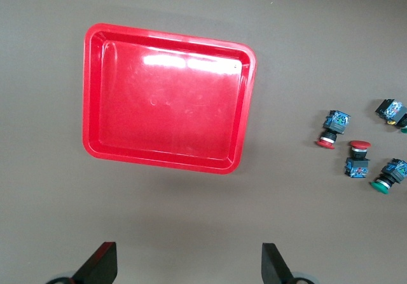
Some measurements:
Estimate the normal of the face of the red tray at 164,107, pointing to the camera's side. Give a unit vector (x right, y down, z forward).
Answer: [0.00, 0.19, -0.98]
